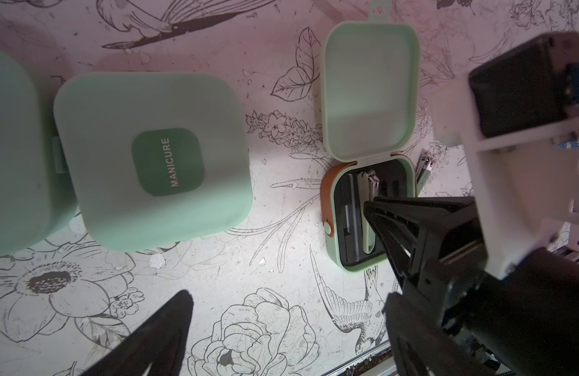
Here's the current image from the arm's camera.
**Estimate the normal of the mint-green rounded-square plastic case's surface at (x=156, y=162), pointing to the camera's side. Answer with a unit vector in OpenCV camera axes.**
[0.34, 0.16, -0.93]

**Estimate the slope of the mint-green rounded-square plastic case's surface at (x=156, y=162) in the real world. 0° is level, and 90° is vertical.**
0°

